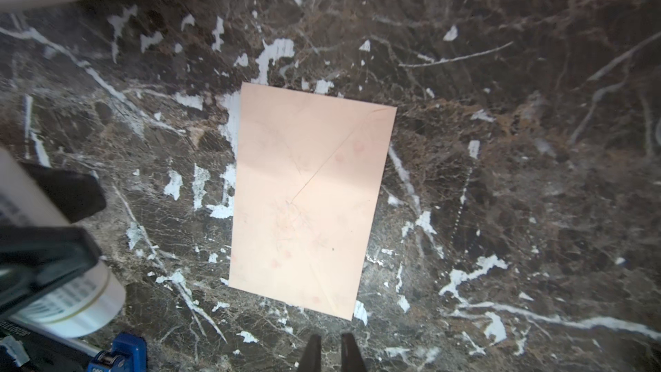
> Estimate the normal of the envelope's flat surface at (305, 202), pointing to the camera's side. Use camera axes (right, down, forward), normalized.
(-0.19, 0.19, -0.96)
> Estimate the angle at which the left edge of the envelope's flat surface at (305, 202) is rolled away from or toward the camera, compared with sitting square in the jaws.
away from the camera by 12 deg
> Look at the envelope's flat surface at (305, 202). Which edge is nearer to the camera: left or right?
the right edge
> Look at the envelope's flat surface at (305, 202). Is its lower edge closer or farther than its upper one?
farther
